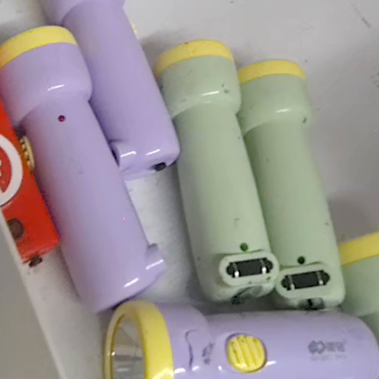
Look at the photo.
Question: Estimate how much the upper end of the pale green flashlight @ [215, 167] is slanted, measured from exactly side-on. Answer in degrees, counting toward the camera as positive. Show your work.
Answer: Ends: upper [193, 41]; lower [239, 302]
Axis, lower to upper (right, down, forward): [-0.15, -0.94, 0.29]
Result: -19

